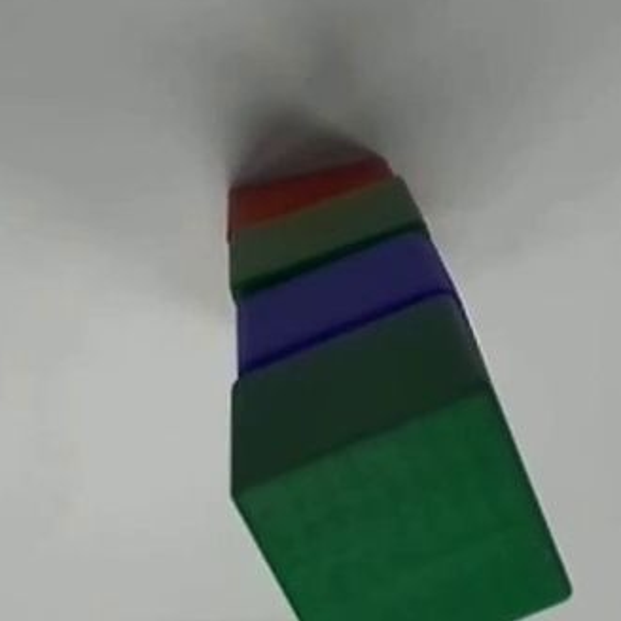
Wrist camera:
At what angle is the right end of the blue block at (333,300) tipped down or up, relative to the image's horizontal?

23° up.

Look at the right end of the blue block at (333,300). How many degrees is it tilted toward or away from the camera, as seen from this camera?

1° away from the camera.

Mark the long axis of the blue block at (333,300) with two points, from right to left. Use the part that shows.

(440,255) and (226,345)

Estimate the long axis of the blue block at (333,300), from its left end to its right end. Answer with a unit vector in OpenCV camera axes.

x=0.92, y=-0.39, z=0.01

